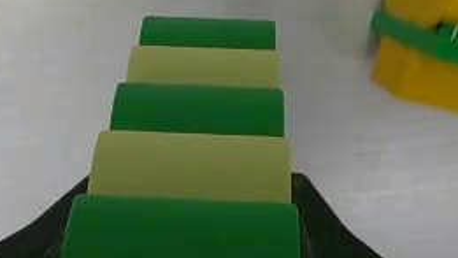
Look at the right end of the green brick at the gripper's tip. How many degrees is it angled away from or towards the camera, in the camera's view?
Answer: Away from the camera by 3 degrees.
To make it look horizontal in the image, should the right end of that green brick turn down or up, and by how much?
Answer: Turn it up by 3 degrees.
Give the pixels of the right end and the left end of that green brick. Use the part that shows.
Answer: (284,114) and (110,105)
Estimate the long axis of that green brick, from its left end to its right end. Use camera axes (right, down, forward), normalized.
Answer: [0.99, 0.05, 0.09]
